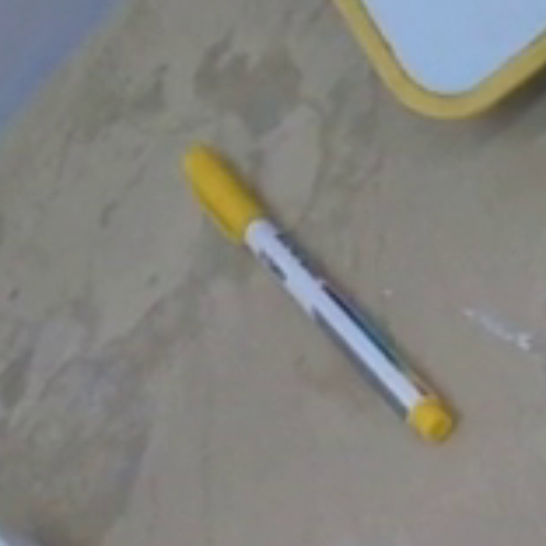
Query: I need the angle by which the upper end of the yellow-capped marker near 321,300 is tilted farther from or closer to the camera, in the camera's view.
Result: 46° farther
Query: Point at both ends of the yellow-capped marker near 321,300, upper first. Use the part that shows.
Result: 185,154 and 447,434
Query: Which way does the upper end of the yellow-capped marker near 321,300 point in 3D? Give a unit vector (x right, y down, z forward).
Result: (-0.47, -0.49, 0.73)
